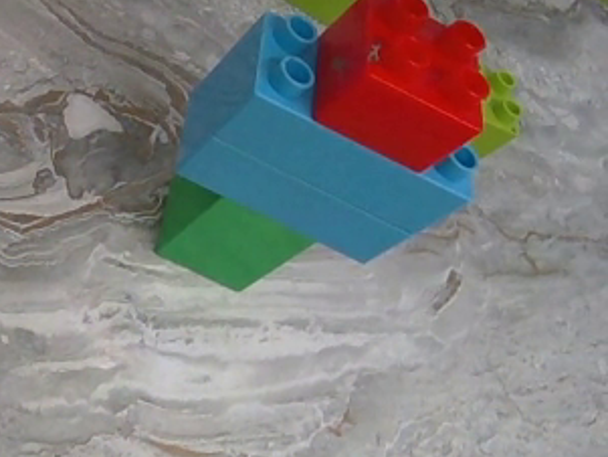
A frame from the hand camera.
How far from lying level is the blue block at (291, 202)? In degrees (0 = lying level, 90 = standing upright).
6 deg
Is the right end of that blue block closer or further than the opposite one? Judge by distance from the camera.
further
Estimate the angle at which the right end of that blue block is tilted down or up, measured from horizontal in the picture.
down by 26 deg
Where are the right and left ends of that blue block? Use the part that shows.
(399, 255) and (191, 154)
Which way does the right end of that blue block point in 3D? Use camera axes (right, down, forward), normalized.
x=0.84, y=0.44, z=0.32
